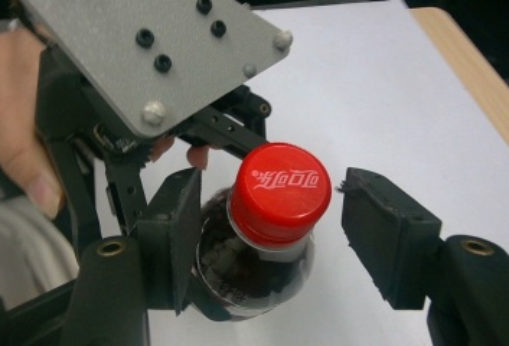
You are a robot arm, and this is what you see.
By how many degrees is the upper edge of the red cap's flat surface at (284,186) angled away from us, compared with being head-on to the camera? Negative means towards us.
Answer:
27
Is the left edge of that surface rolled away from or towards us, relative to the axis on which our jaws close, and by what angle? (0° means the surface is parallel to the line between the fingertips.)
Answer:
6 degrees towards us
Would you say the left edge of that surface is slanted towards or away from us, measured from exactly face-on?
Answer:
towards us
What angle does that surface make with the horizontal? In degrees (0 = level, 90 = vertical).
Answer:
2 degrees
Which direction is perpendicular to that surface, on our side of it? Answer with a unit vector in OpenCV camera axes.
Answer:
(0.14, -0.47, -0.87)
